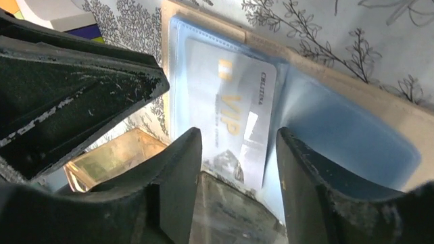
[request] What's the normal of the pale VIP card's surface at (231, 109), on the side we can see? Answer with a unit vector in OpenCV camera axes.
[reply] (-0.60, 0.47, -0.64)
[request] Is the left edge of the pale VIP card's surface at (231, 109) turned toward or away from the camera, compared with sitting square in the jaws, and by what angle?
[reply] 33° away
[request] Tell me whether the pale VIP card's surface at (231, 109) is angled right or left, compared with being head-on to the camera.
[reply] Left
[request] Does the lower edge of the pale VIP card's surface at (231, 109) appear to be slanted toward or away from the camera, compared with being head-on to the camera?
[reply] Away
